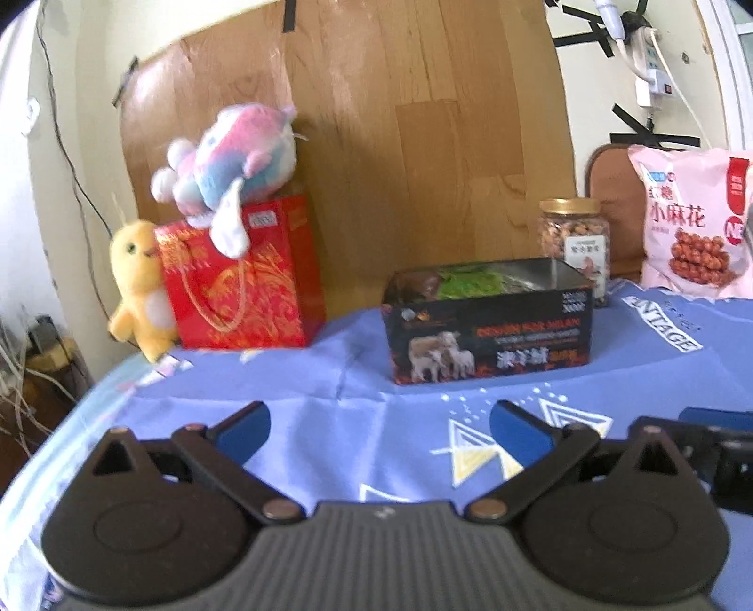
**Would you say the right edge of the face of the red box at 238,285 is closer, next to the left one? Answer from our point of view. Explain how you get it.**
Normal (right, down, forward): x=-0.11, y=0.33, z=-0.94
Result: Yes.

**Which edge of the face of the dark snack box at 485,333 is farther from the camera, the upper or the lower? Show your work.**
Normal (right, down, forward): x=-0.14, y=0.32, z=-0.94
Result: Lower.

